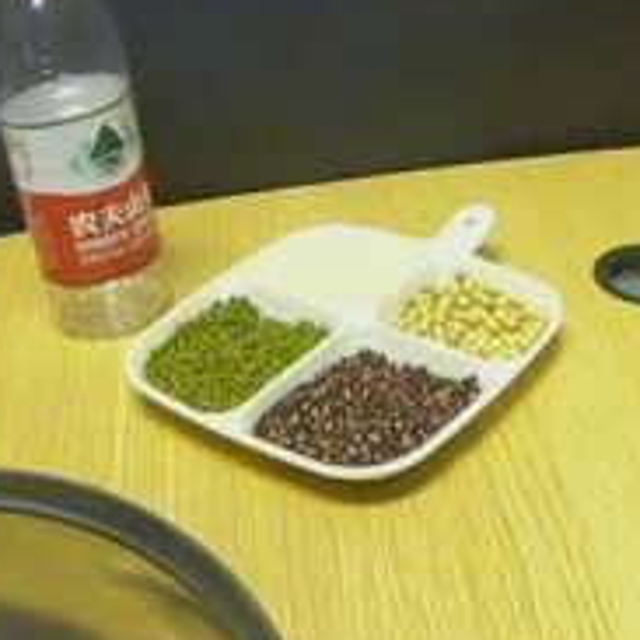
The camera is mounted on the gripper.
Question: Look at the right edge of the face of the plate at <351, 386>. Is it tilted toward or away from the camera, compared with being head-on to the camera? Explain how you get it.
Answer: Normal (right, down, forward): [-0.16, -0.80, -0.57]
Result: Toward

